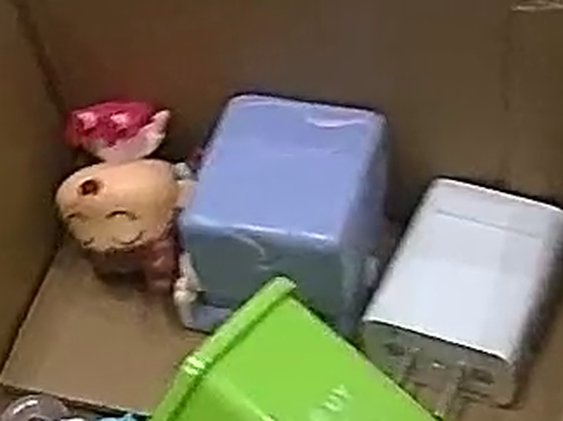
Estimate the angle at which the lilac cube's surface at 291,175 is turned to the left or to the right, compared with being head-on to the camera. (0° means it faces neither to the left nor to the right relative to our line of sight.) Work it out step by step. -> Normal (right, down, forward): x=-0.11, y=-0.64, z=-0.76
Result: 8 degrees left
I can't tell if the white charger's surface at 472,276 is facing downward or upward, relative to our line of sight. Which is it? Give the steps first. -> Normal (right, down, forward): x=-0.05, y=-0.59, z=-0.80
Result: Up
